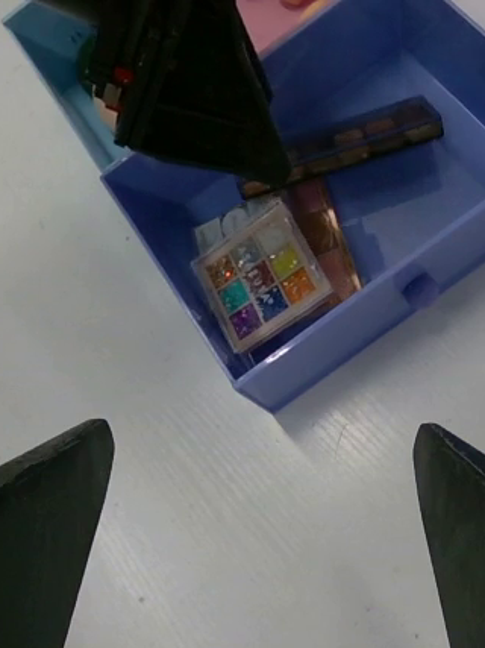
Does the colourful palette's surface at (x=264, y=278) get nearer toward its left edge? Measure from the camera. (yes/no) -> no
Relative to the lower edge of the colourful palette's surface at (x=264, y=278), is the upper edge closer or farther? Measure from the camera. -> farther
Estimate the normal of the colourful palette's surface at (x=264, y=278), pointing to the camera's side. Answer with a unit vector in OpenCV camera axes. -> (-0.47, -0.33, -0.82)
